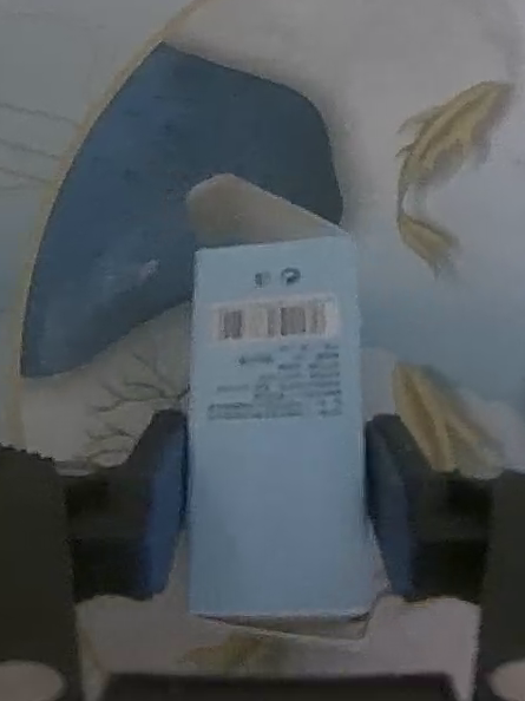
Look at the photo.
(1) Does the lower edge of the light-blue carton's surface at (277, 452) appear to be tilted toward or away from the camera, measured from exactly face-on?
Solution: Toward the camera
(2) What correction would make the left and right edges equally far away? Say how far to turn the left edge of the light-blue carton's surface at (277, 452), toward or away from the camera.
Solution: Turn it toward the camera by 9 deg
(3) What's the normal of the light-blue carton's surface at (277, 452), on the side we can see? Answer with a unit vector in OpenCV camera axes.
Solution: (-0.17, -0.33, -0.93)
